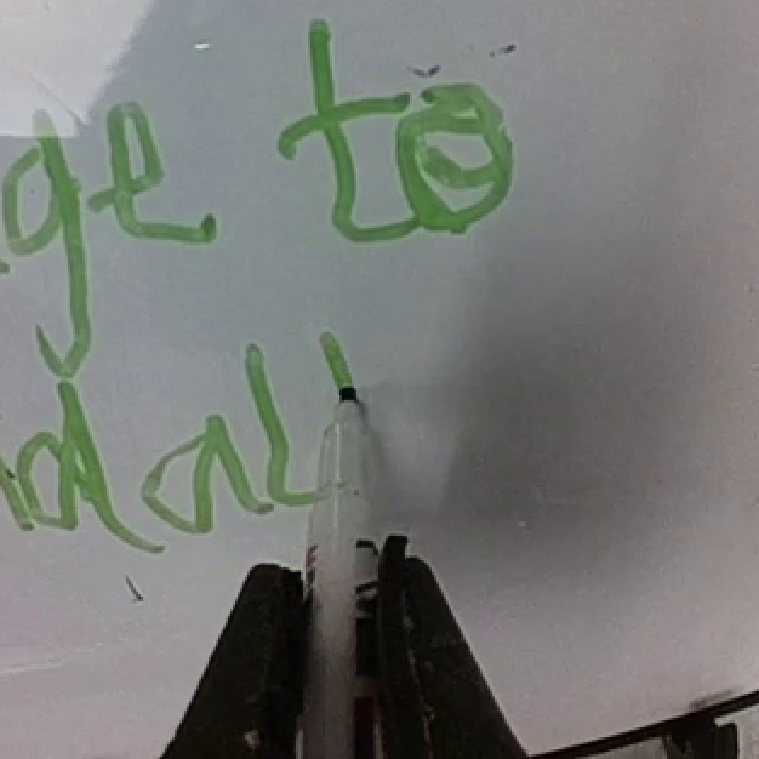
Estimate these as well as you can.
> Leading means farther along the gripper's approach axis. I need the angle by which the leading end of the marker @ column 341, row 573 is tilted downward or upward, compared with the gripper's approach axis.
Down by 19°
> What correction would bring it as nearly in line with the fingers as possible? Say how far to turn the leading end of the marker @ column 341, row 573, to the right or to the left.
Turn it left by 1°
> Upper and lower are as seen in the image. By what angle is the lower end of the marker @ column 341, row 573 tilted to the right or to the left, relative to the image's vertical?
Left by 1°
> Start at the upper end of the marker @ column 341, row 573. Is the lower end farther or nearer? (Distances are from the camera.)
Nearer
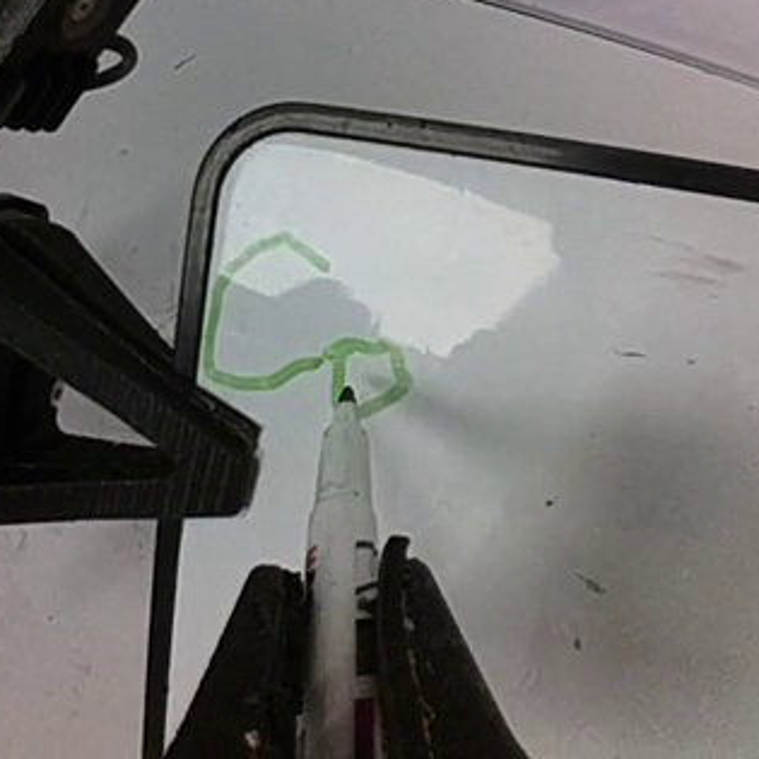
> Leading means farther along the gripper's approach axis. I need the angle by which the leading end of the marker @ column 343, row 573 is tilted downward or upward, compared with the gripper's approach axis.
Down by 13°
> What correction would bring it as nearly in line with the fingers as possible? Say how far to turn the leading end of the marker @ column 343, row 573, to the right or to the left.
Turn it left by 1°
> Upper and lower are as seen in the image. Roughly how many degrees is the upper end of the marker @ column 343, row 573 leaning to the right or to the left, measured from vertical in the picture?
Right by 1°
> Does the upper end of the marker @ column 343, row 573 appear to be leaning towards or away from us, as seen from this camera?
Away
